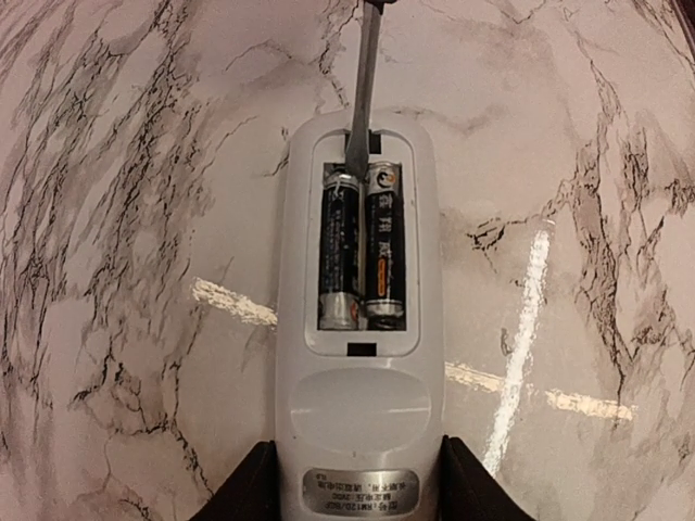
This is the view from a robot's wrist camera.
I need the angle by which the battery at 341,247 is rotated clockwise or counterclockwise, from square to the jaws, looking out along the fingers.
1° clockwise
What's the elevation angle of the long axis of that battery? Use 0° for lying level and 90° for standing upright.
1°
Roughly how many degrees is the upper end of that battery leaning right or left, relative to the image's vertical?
0°
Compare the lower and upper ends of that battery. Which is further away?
the upper end
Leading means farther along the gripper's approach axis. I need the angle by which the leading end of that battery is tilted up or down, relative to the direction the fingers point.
51° up
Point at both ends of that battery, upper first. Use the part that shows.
341,164 and 341,329
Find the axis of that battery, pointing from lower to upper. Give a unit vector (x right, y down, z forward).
[0.00, -0.96, 0.27]
